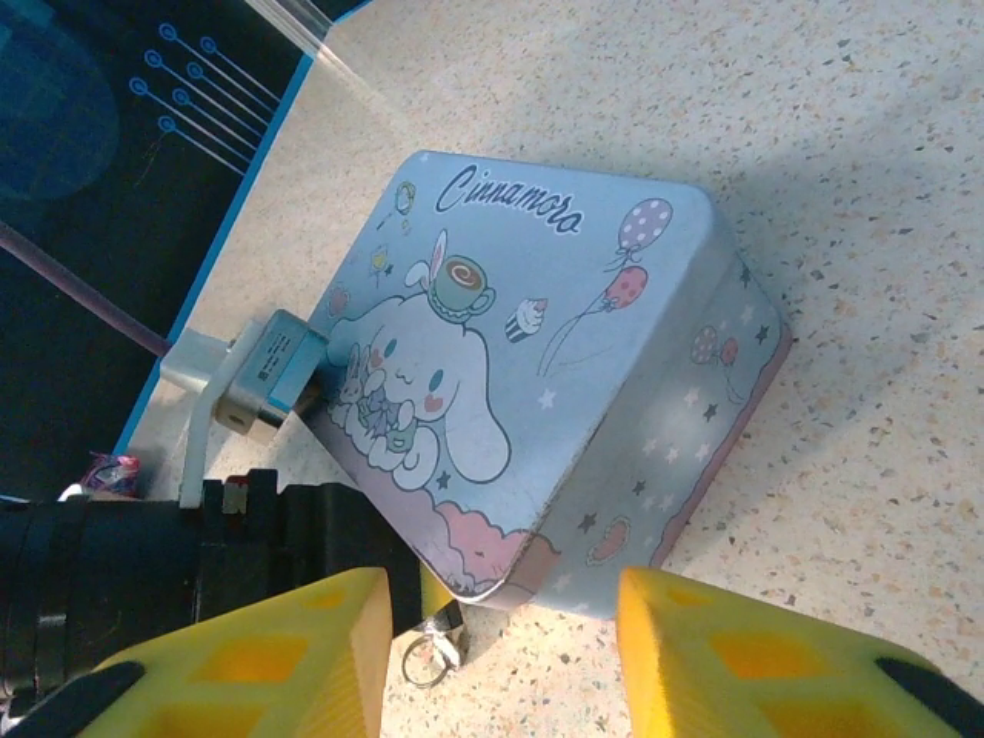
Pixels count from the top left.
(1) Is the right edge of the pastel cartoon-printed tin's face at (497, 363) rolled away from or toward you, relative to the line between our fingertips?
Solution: Toward
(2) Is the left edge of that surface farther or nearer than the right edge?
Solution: Farther
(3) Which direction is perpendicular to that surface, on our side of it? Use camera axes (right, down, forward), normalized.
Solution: (-0.63, -0.38, -0.67)
